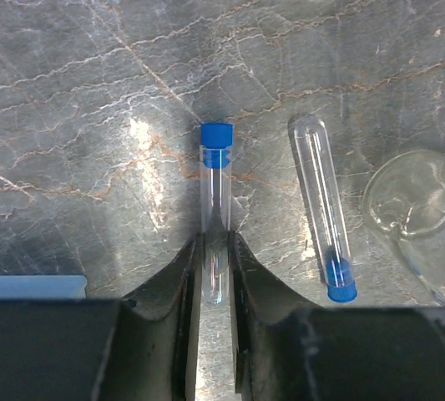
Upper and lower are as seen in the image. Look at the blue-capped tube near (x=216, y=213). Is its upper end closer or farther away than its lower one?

closer

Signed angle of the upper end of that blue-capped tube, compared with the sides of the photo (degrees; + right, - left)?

-1

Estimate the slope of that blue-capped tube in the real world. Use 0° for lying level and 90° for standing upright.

3 degrees

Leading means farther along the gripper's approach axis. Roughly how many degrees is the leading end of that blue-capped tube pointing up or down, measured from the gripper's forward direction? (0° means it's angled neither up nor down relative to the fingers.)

62 degrees up

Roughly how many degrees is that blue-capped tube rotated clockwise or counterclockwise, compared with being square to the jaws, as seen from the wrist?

0 degrees

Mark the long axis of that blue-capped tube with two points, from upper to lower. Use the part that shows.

(x=215, y=123) and (x=217, y=304)

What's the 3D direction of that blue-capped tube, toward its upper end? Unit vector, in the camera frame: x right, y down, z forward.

x=0.00, y=-0.93, z=-0.38

